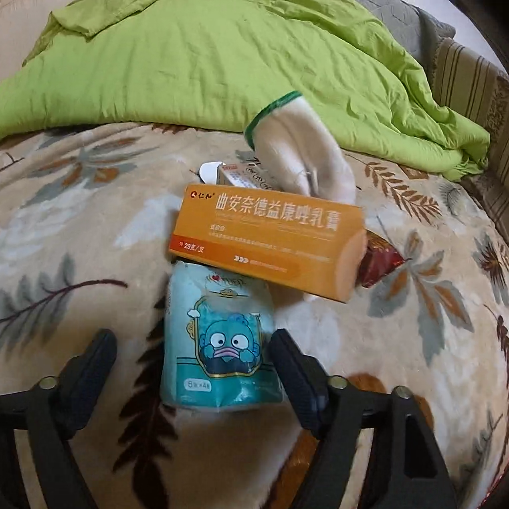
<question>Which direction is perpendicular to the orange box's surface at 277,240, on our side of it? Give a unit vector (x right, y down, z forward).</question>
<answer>[-0.28, -0.28, -0.92]</answer>
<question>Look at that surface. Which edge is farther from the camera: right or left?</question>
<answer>Left</answer>
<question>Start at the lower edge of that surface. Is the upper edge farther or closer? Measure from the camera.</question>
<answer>Farther</answer>
